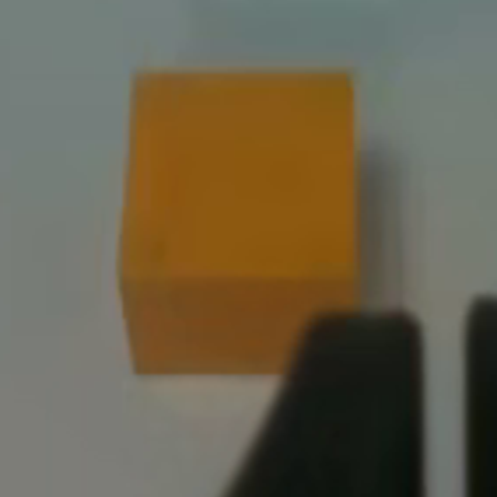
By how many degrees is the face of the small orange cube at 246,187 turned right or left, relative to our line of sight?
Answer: Left by 6 deg
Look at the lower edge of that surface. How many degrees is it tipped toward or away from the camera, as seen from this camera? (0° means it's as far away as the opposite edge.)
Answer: Toward by 28 deg
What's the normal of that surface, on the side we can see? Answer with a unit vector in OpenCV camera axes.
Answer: [-0.09, -0.44, -0.90]
